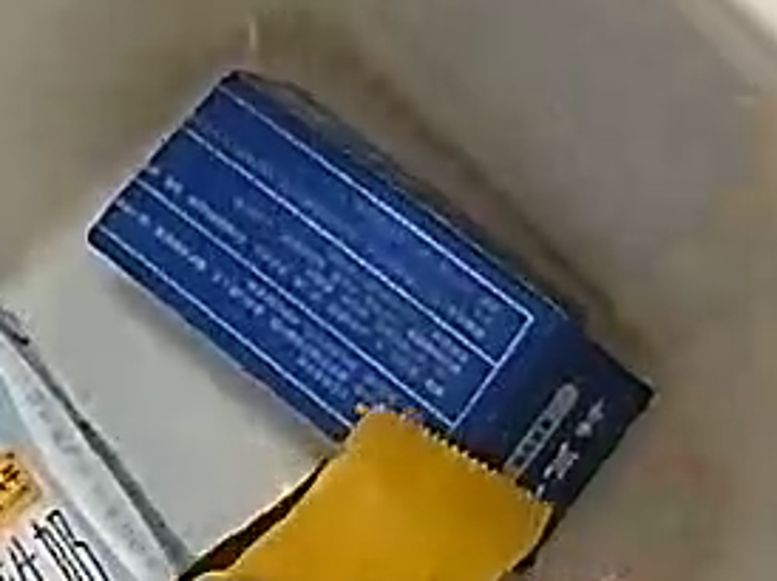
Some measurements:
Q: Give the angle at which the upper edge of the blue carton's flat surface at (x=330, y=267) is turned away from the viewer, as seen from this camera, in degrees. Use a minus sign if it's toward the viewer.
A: 7
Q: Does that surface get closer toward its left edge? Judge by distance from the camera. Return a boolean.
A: False
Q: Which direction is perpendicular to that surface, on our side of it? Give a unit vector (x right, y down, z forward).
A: x=-0.16, y=-0.10, z=-0.98
